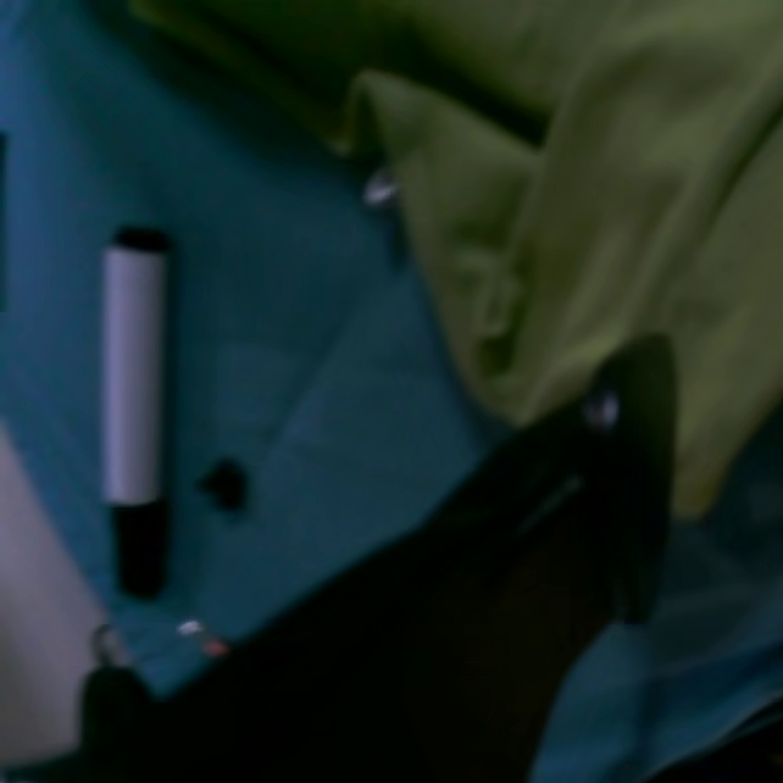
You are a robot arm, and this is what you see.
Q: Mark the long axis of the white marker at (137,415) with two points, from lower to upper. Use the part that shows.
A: (137,599) and (138,228)
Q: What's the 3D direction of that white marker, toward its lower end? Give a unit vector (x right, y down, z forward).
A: [-0.12, 0.94, 0.33]
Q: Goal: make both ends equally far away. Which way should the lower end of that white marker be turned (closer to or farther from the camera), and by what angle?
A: Turn it 23 degrees closer to the camera.
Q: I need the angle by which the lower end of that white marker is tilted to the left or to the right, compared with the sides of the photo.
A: 0 degrees.
